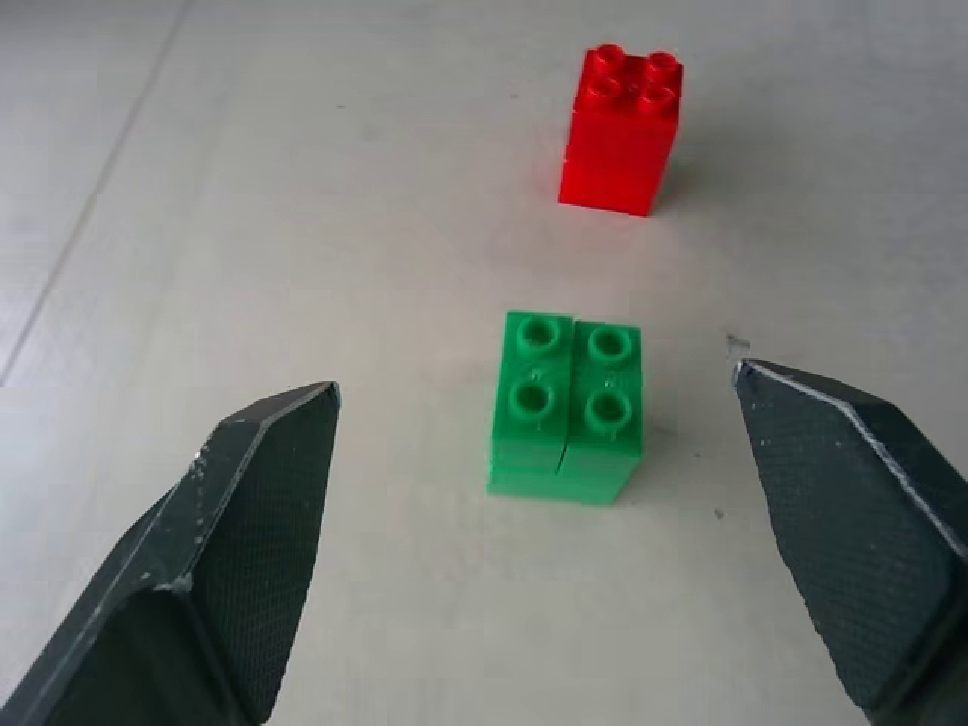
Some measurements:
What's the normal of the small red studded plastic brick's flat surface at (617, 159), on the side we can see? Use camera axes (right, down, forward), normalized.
[-0.16, 0.84, -0.51]

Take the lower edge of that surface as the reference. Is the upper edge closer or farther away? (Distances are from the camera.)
closer

